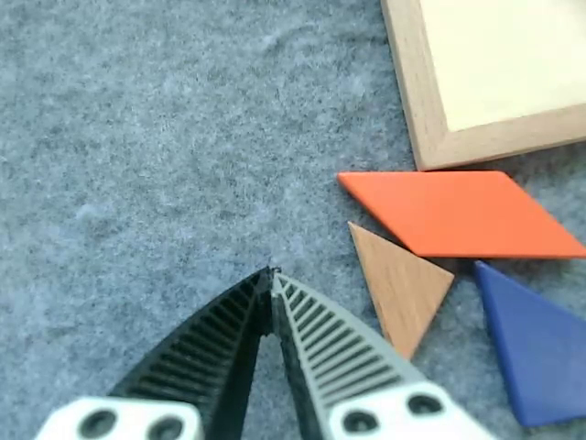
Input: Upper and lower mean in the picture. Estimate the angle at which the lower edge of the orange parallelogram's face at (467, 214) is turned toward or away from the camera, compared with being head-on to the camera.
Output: 6° toward.
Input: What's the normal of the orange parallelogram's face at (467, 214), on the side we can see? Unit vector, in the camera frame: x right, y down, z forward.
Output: (-0.12, -0.09, -0.99)
